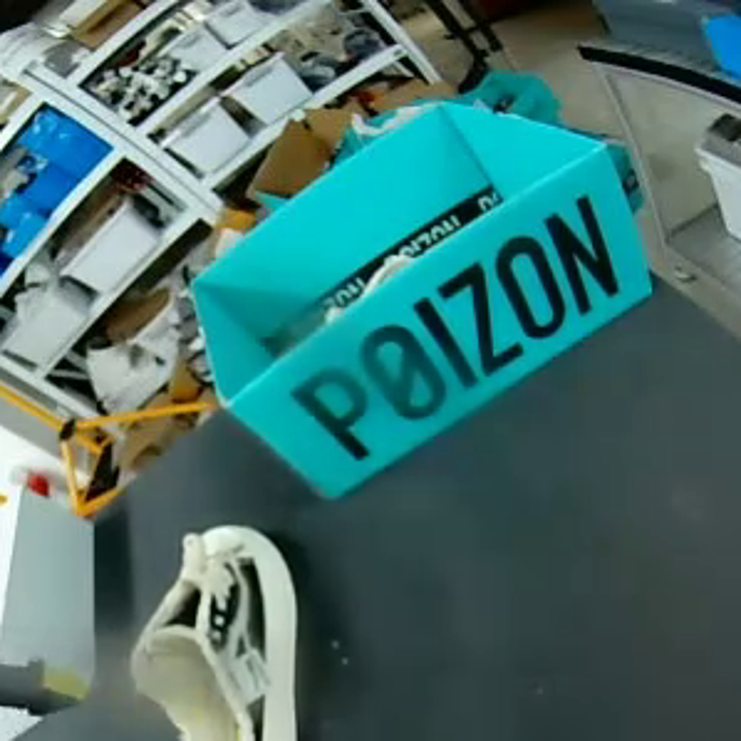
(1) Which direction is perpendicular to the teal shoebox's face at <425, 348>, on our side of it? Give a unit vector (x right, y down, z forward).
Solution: x=0.30, y=0.51, z=-0.81
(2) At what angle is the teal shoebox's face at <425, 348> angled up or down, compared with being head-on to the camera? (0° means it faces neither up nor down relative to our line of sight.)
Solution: 31° down.
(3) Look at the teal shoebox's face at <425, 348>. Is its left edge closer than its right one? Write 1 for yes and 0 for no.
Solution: 1
